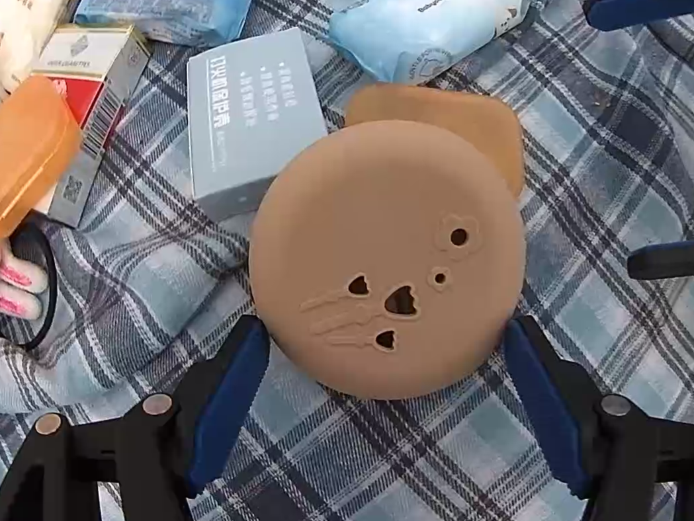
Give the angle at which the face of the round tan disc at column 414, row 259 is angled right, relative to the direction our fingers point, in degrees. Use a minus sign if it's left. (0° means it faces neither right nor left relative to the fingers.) 2
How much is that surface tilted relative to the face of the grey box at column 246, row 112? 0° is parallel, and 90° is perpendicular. 21°
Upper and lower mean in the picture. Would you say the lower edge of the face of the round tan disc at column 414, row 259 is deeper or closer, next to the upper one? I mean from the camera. Deeper
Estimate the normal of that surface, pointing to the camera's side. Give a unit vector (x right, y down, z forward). (-0.05, 0.15, -0.99)
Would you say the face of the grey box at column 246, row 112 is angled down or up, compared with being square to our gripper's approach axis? Up
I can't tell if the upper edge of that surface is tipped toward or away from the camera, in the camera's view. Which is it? Away from the camera
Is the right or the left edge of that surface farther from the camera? The left edge
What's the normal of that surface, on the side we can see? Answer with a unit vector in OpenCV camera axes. (-0.07, -0.20, -0.98)
